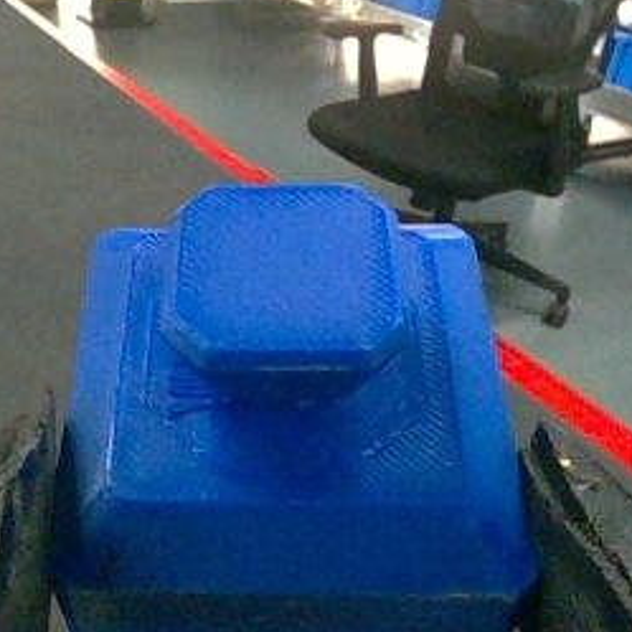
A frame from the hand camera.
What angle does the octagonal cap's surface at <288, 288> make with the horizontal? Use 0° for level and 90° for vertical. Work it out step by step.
Normal (right, down, forward): (0.03, -0.60, -0.80)
Up: (0.13, -0.87, -0.47)
Result: 25 degrees
